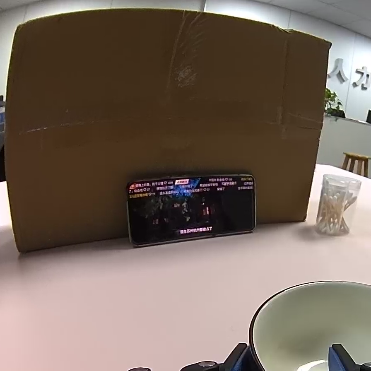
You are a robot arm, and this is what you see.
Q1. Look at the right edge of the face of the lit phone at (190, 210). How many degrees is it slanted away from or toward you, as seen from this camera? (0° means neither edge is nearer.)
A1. 15° away from me

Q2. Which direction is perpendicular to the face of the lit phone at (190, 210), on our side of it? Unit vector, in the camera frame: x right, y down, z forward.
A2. (0.25, -0.03, -0.97)

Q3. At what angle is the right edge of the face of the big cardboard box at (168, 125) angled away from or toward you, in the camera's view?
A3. 9° away from me

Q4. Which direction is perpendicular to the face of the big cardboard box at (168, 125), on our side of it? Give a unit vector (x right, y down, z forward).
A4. (0.21, 0.20, -0.96)

